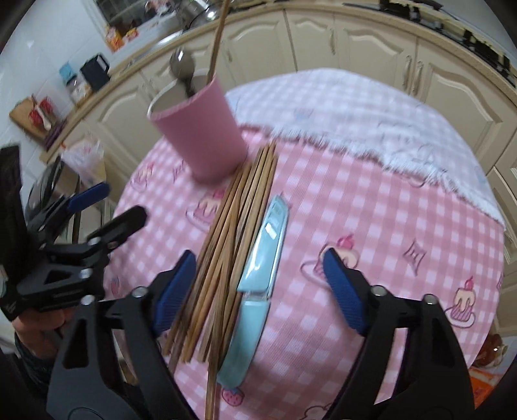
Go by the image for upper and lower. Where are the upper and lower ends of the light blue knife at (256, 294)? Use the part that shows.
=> (279, 195) and (230, 389)
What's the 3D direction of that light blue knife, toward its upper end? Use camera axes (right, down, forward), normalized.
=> [0.24, -0.88, 0.42]
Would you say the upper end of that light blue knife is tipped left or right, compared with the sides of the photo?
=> Right
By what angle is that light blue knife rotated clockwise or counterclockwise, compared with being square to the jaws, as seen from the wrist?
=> 18 degrees clockwise
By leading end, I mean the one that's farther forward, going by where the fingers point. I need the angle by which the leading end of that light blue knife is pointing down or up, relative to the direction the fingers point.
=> 47 degrees up
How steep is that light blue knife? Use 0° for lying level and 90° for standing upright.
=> 3 degrees
